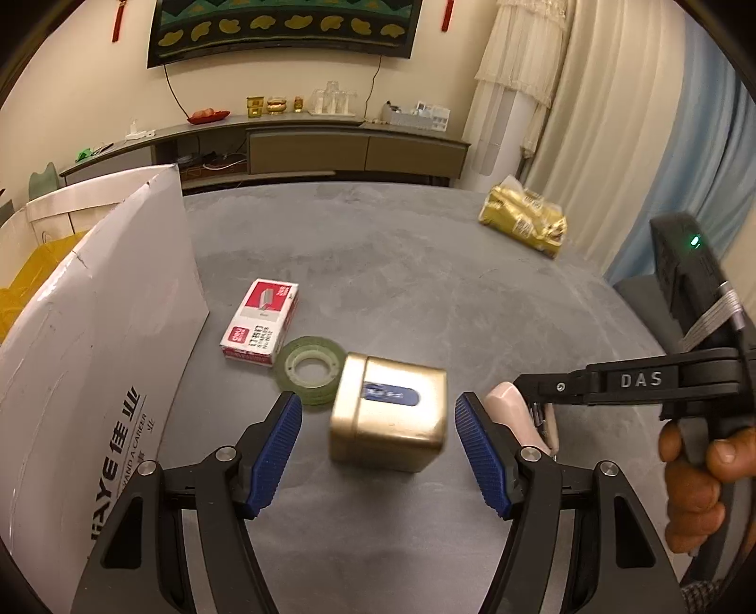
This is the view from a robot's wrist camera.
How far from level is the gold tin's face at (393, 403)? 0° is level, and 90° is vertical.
2 degrees.

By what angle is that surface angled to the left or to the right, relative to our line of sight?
13 degrees to the right.

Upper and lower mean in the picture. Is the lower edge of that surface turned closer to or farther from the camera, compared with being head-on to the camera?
Closer to the camera.

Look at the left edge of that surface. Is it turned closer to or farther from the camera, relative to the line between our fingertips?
Closer to the camera.

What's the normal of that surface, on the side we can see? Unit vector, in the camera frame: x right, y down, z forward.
(0.16, -0.70, -0.70)

